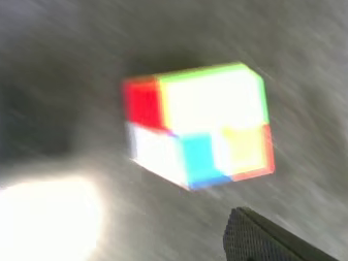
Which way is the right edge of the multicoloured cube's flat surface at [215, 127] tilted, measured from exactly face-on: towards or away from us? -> Away from us.
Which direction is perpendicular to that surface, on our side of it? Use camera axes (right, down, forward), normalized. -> (0.44, 0.07, -0.89)
